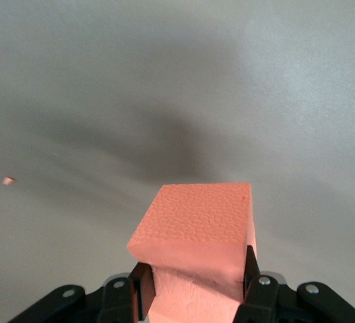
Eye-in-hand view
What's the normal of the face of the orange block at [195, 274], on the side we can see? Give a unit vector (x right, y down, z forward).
[-0.26, 0.39, -0.88]
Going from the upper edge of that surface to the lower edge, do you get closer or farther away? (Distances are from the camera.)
Farther away
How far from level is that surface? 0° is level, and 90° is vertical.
4°
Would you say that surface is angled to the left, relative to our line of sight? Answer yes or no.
Yes
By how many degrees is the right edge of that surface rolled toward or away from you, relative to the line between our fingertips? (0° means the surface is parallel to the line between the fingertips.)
Toward me by 8°
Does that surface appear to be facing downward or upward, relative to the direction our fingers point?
Downward
